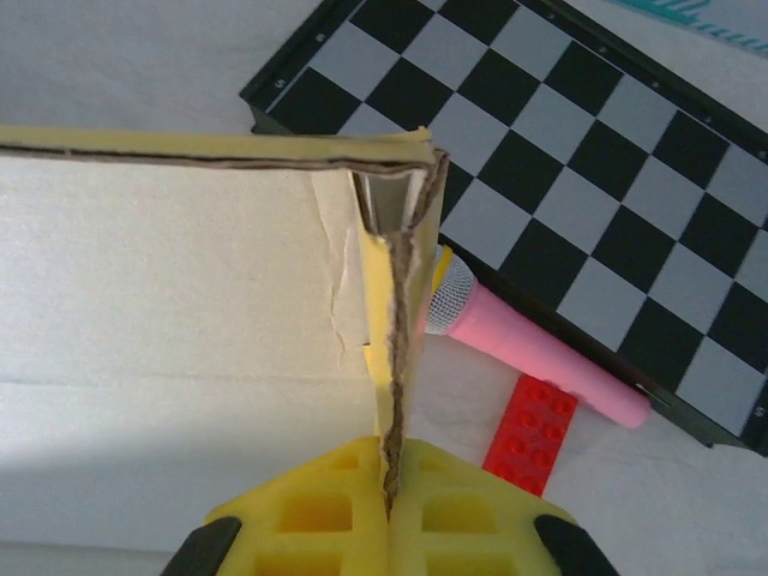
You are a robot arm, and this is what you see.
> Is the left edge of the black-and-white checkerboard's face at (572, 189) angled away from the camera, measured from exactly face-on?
Nope.
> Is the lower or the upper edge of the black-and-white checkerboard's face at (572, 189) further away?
Upper.
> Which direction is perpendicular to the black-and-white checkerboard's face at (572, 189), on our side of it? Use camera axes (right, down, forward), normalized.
[0.10, -0.20, -0.97]
